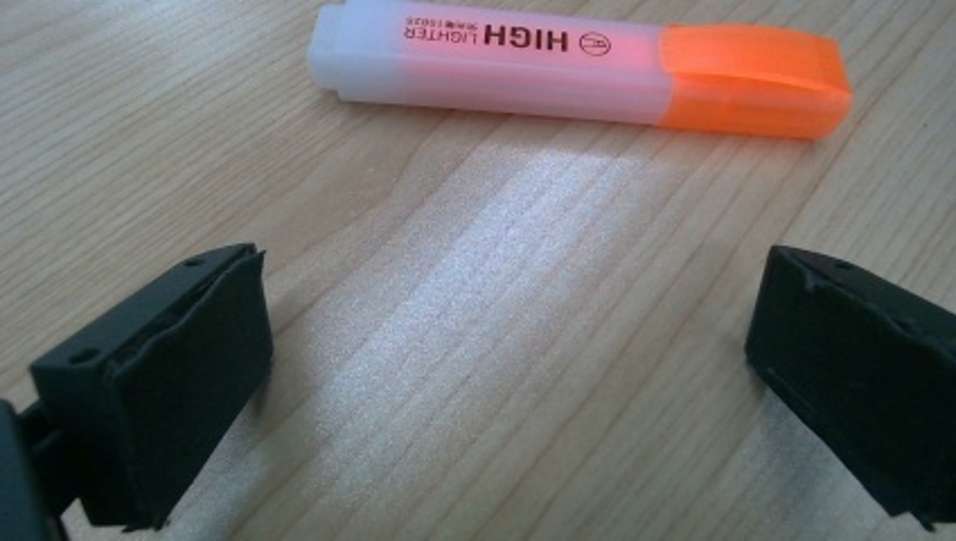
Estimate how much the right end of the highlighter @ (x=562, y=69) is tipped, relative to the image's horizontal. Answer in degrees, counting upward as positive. -4
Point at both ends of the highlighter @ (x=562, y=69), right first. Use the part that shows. (x=855, y=89) and (x=307, y=53)
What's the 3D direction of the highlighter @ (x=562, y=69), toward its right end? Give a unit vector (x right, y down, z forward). (1.00, 0.06, 0.00)
